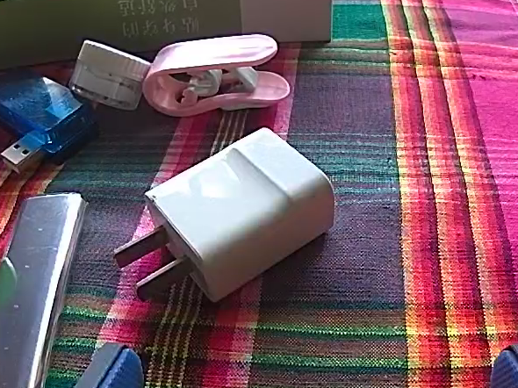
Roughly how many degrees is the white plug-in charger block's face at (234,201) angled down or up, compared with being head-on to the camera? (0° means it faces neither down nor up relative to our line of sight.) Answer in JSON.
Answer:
{"direction": "up", "degrees": 41}
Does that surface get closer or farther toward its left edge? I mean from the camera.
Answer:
farther
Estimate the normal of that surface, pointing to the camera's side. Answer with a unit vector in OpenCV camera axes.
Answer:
x=-0.08, y=-0.66, z=-0.74
